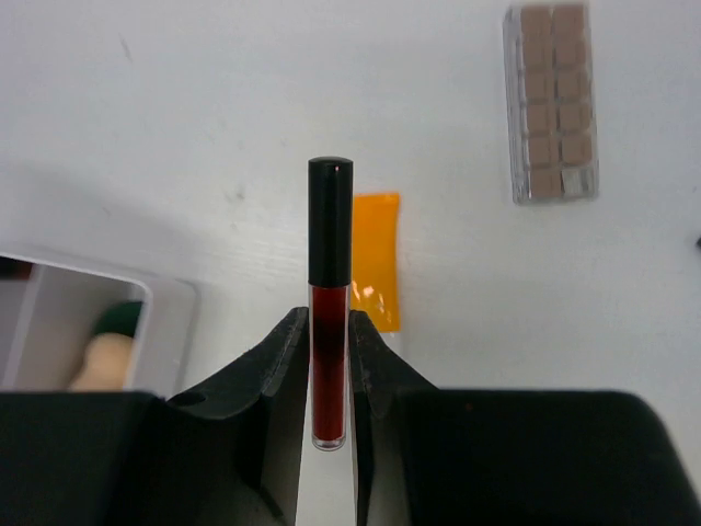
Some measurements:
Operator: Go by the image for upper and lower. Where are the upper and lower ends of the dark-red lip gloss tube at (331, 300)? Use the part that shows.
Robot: (334, 157) and (327, 450)
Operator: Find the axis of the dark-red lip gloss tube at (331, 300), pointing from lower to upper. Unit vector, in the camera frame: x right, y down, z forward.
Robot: [0.04, -0.96, -0.27]
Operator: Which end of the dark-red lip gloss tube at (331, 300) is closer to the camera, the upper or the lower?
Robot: Upper
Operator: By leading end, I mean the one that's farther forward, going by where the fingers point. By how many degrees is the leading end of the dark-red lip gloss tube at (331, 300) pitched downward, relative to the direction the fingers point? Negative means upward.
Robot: -56
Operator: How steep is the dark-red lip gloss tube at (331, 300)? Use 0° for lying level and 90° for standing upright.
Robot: 19°
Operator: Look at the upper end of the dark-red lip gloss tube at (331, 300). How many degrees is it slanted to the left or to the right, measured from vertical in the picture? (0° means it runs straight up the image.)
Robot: 1° right
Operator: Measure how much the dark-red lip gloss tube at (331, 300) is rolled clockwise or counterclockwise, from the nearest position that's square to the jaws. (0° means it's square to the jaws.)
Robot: 2° CW
